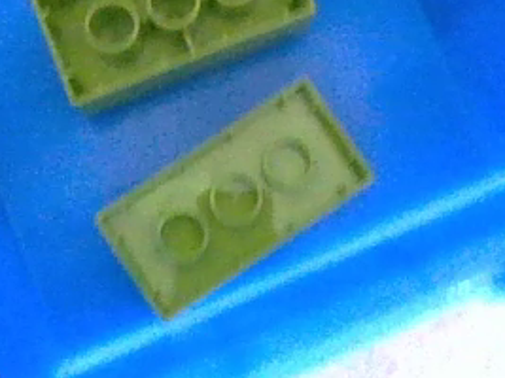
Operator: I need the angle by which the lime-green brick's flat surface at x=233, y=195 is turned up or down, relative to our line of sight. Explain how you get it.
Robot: Normal (right, down, forward): (0.03, -0.10, -0.99)
Result: 6° up
